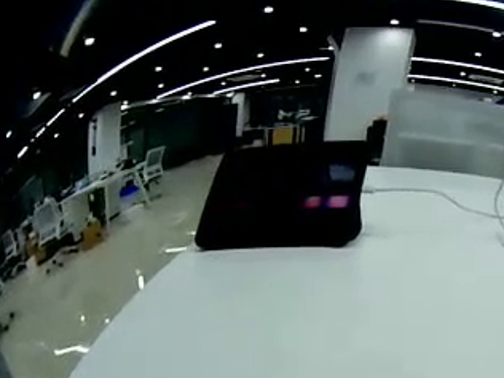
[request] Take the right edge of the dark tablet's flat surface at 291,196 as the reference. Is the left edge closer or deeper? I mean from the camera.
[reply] deeper
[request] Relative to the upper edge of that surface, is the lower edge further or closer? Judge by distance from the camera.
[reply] closer
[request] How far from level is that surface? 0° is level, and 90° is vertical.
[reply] 57 degrees
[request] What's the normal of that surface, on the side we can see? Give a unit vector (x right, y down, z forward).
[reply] (-0.40, -0.36, -0.84)
